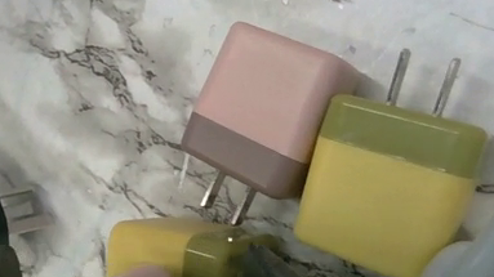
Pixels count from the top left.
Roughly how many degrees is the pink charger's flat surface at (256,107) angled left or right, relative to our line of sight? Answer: 24 degrees left
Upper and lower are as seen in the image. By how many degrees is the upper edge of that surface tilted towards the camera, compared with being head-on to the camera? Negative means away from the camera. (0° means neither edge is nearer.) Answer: -9
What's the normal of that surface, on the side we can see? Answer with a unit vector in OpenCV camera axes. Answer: (-0.41, -0.10, -0.91)
